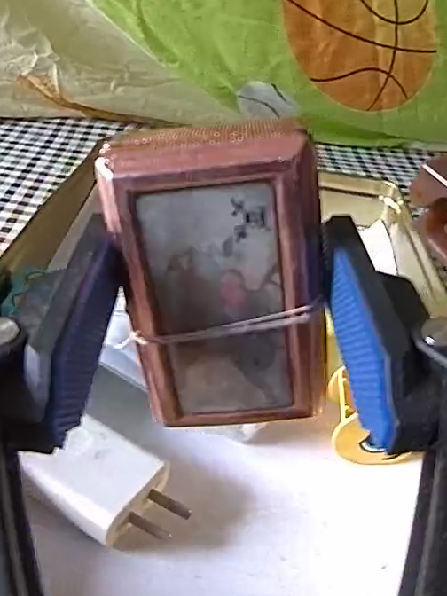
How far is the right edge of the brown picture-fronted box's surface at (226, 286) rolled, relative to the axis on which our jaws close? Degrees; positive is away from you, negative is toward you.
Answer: 0
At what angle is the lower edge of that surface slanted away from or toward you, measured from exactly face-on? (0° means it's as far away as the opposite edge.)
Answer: Away from me by 30 degrees.
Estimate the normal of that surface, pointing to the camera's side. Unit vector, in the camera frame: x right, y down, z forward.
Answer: (0.02, 0.52, -0.85)
